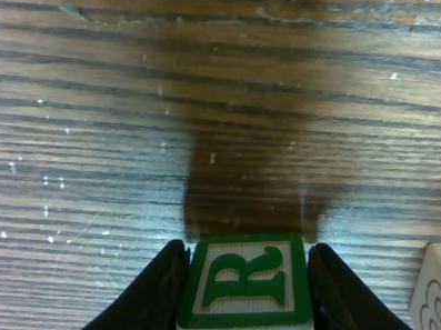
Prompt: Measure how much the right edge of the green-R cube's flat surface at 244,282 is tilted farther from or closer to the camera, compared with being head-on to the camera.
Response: Closer to the camera by 7 degrees

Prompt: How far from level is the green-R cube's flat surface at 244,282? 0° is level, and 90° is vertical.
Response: 89 degrees

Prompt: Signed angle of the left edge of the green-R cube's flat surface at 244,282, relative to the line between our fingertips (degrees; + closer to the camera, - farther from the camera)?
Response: -4

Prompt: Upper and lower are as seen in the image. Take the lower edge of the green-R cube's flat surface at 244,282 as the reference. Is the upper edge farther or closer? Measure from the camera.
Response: Farther

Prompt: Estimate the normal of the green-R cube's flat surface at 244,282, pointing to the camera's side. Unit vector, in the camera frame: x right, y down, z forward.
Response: (-0.11, -0.89, -0.45)

